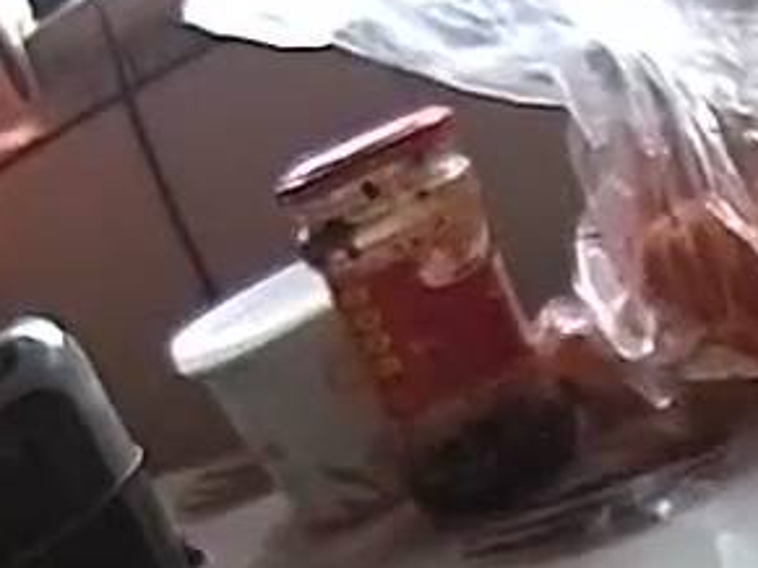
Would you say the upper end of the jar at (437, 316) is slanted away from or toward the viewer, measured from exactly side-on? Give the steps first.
Ends: upper (364, 130); lower (515, 502)
Axis, lower to upper (right, down, forward): [-0.40, -0.90, -0.16]
Result: toward
